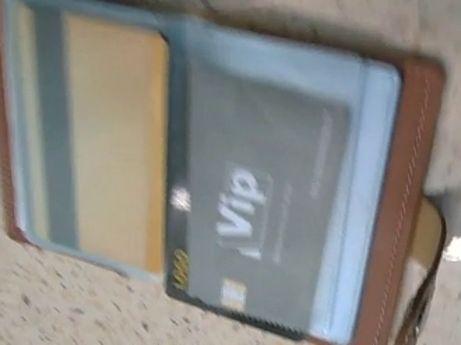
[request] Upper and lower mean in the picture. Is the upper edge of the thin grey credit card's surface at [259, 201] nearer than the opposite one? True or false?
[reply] true
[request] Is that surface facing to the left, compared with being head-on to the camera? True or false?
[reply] true
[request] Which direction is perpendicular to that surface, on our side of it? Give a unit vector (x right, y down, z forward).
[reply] [-0.49, 0.32, -0.81]
